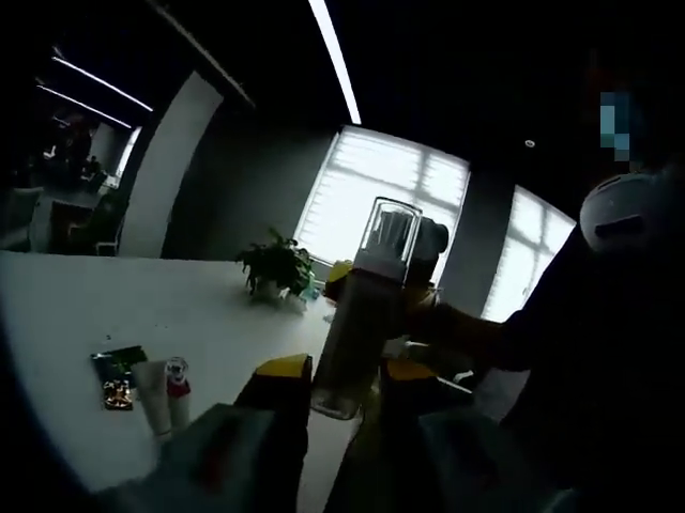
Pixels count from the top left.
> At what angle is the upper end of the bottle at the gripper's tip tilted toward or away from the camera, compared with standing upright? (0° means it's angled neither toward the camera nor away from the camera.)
away from the camera by 8°
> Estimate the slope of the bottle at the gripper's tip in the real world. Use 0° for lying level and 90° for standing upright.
81°
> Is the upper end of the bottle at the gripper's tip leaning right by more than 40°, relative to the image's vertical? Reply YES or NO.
NO
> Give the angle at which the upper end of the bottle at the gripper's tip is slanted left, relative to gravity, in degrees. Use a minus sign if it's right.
5
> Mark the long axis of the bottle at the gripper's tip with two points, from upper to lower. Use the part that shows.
(x=399, y=202) and (x=331, y=417)
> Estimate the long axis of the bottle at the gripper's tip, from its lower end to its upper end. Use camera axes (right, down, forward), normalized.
(0.30, -0.95, 0.11)
